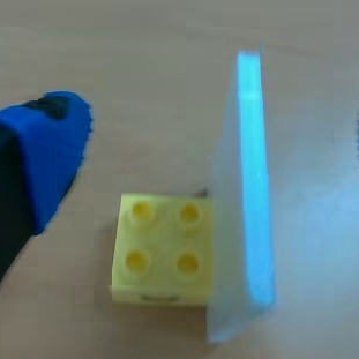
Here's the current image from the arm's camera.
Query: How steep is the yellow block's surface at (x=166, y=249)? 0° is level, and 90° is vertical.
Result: 1°.
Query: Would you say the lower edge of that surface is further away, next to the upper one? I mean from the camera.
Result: No.
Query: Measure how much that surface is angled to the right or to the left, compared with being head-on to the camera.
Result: 3° right.
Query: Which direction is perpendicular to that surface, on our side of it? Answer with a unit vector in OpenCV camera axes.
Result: x=0.07, y=-0.38, z=-0.92
